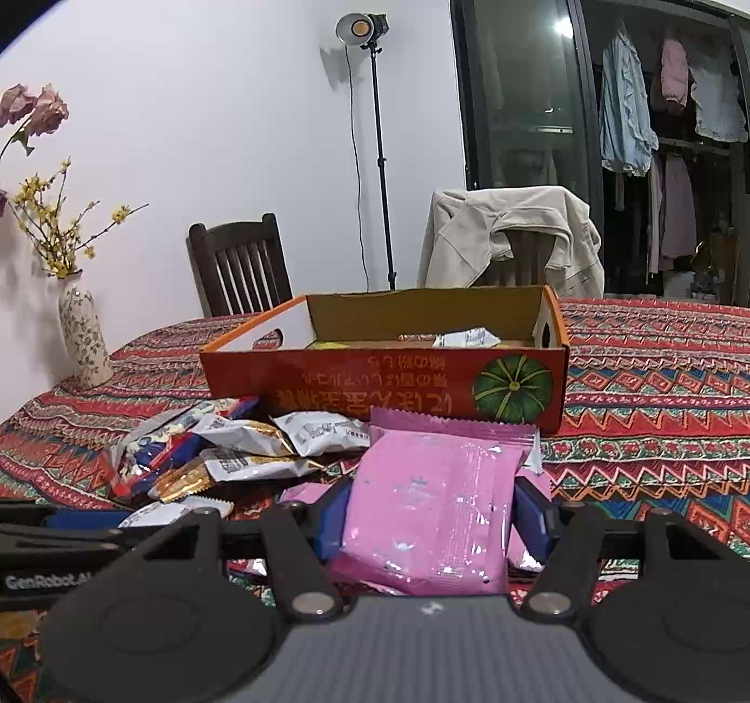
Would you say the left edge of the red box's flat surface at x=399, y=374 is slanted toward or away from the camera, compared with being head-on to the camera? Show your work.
Normal (right, down, forward): [-0.31, 0.38, -0.87]
Result: Away
